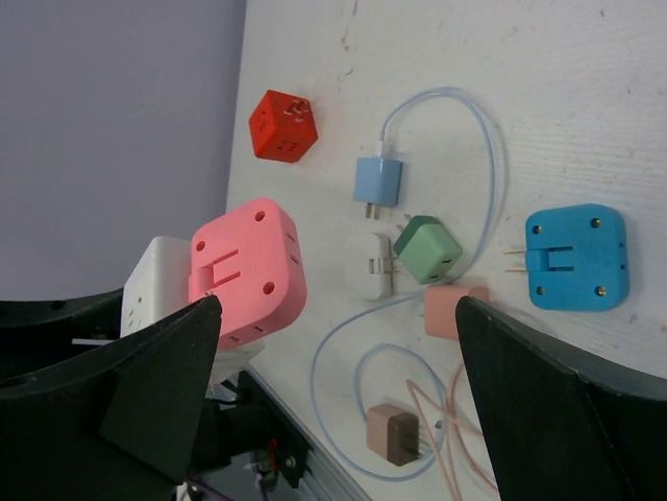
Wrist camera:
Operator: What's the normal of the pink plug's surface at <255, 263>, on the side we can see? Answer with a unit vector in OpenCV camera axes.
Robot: (-0.48, -0.40, -0.78)
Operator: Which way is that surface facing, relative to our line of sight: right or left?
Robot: left
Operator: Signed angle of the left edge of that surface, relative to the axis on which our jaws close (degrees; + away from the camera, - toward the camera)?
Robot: 28
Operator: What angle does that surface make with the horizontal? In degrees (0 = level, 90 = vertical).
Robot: 32 degrees
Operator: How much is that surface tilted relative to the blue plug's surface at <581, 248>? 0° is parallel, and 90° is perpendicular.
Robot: 32 degrees
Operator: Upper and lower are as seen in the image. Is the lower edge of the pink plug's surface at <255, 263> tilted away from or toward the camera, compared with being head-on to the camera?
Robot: toward
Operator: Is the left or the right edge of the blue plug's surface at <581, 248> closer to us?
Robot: right
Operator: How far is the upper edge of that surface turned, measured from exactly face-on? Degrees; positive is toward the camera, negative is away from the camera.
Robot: -1
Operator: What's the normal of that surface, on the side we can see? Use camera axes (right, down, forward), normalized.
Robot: (-0.81, 0.00, -0.58)
